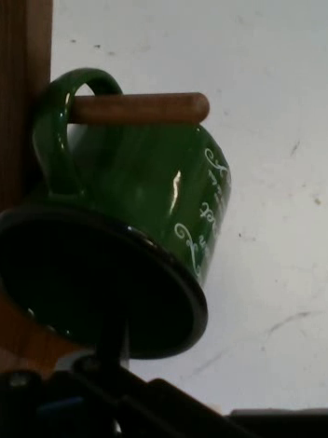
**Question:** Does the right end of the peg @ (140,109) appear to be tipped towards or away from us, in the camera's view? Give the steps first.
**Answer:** Ends: right (209,107); left (71,111)
Axis, left to right (right, down, forward): (0.88, 0.07, -0.48)
Result: towards

